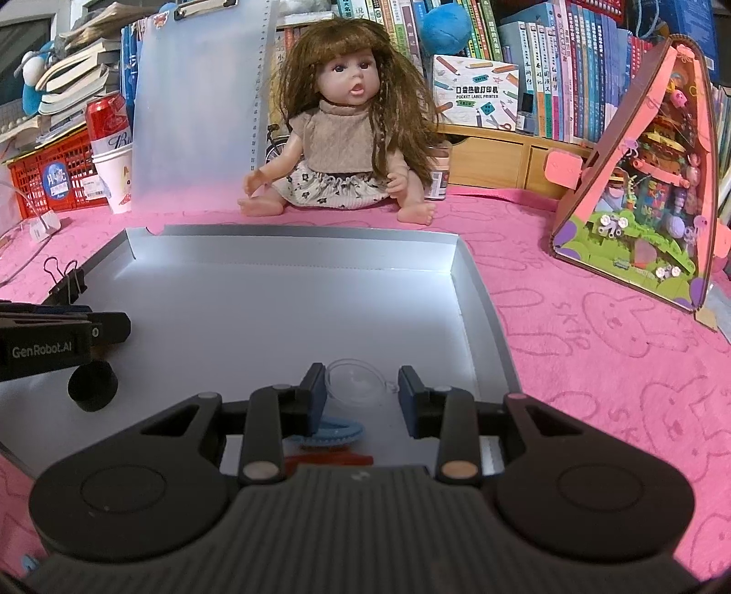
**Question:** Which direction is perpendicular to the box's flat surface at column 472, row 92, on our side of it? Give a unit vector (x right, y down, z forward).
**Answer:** x=-0.05, y=0.54, z=-0.84

